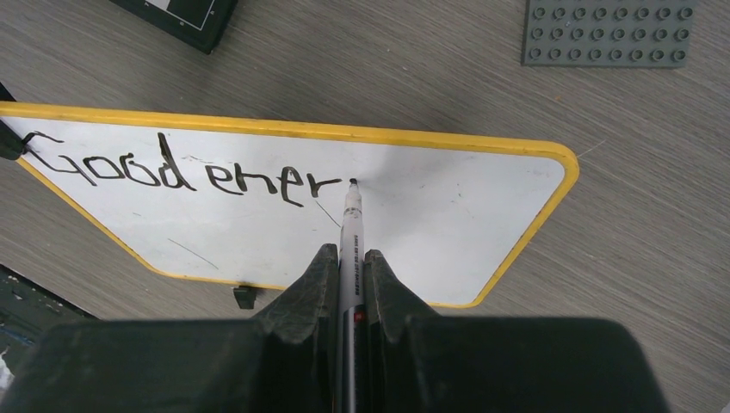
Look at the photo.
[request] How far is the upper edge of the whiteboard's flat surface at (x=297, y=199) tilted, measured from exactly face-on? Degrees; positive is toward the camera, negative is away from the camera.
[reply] 57
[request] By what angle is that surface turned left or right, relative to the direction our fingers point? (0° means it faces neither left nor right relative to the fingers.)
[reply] 7° left
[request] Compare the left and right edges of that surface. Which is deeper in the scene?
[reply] Left
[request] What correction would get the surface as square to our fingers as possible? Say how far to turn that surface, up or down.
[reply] Turn it 8° up
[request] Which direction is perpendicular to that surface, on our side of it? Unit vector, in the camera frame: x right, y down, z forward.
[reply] (-0.11, 0.83, -0.54)
